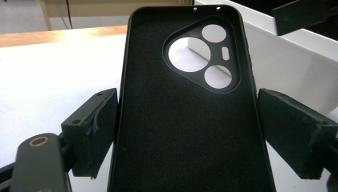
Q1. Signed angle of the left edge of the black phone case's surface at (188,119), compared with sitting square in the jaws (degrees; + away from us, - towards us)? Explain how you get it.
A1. Normal (right, down, forward): [-0.02, -0.41, -0.91]
Line between the fingertips: [1.00, 0.00, 0.00]
Result: 1

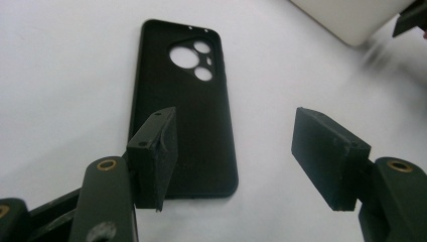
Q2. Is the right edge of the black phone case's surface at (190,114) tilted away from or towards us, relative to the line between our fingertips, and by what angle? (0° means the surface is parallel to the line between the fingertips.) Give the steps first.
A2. Normal (right, down, forward): [0.28, -0.48, -0.83]
Line between the fingertips: [1.00, 0.00, 0.00]
Result: 16 deg away

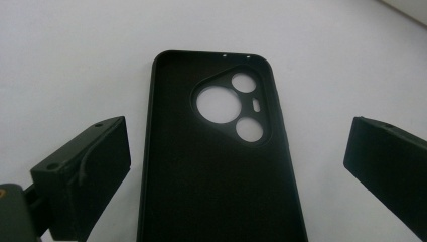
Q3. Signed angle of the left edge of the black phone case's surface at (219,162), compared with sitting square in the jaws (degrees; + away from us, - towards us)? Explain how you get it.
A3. Normal (right, down, forward): [0.14, -0.46, -0.88]
Line between the fingertips: [1.00, 0.00, 0.00]
Result: -8

